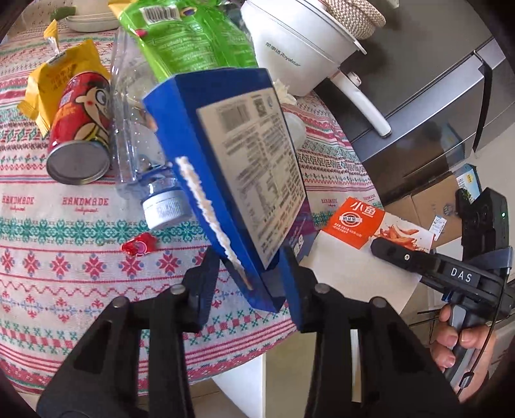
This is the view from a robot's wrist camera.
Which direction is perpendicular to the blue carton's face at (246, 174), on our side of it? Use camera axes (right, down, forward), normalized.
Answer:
(0.82, 0.02, -0.57)
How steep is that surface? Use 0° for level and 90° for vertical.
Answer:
28°
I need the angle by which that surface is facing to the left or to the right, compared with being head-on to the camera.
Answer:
52° to the right
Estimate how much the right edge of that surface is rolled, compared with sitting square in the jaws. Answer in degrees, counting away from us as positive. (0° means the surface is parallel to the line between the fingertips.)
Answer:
52
